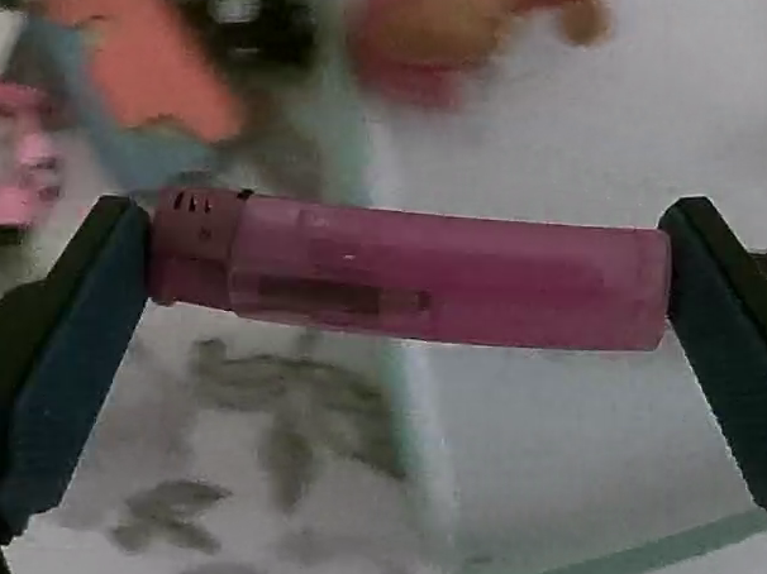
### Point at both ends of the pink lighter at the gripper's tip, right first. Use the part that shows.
<667, 297> and <149, 239>

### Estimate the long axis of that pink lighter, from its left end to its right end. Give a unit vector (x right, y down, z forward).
x=0.99, y=0.12, z=-0.08

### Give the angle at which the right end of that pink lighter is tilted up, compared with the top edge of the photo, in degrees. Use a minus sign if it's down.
-6

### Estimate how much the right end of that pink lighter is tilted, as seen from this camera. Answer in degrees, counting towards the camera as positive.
3

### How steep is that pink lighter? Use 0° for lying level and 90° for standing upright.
0 degrees

